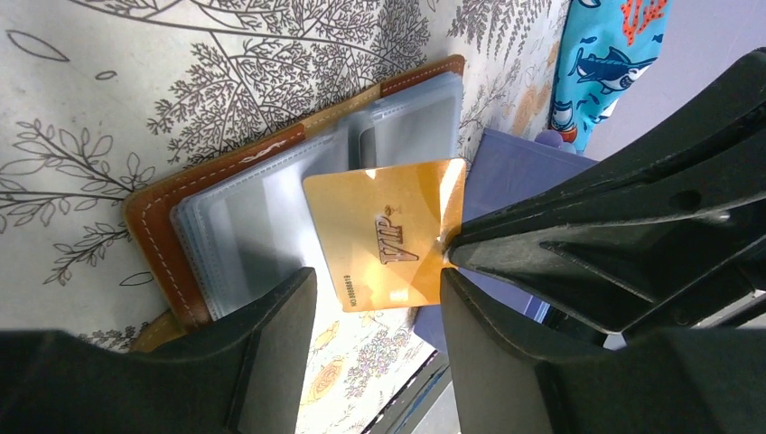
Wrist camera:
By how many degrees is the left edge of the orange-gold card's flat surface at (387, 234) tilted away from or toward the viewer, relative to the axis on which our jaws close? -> 5 degrees toward the viewer
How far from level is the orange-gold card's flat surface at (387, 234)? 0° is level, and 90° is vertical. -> 47 degrees
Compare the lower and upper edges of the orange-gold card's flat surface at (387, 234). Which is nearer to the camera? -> The upper edge
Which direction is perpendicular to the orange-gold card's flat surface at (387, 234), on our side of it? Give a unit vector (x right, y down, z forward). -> [0.08, 0.67, -0.74]
